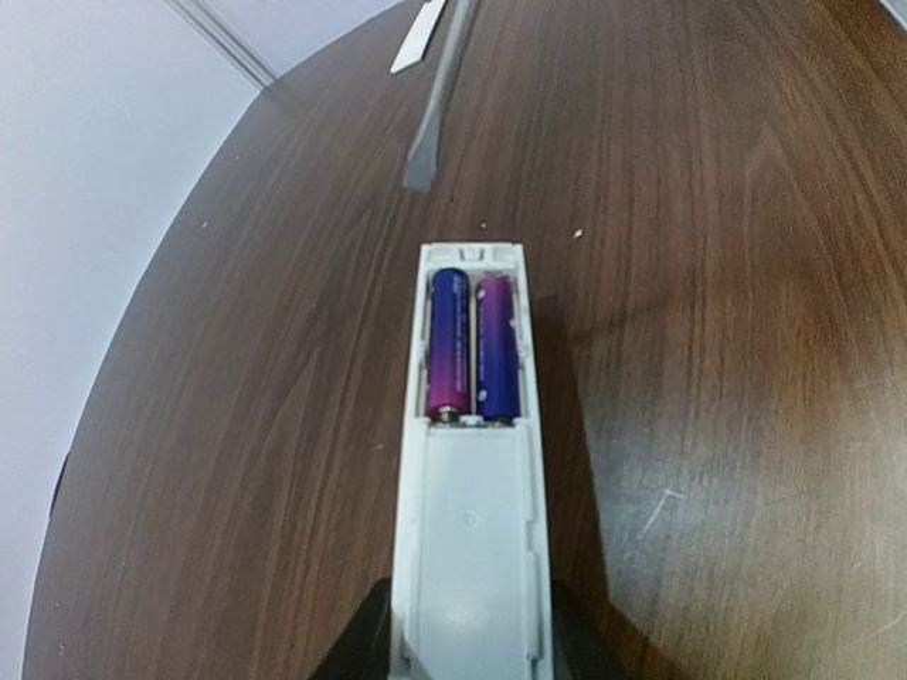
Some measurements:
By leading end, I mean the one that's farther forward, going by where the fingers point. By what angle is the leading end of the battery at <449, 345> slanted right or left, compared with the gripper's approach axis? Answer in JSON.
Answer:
{"direction": "left", "degrees": 1}
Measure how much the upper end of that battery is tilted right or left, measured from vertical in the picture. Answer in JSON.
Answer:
{"direction": "right", "degrees": 1}
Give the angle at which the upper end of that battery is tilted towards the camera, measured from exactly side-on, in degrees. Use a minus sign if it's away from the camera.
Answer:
-39
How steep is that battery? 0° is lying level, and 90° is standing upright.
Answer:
5 deg.
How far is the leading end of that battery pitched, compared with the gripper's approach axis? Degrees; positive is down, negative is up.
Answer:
-29
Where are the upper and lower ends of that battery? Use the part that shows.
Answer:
<451, 268> and <448, 421>
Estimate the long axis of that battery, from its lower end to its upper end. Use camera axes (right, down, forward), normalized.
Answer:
x=0.01, y=-0.79, z=0.62
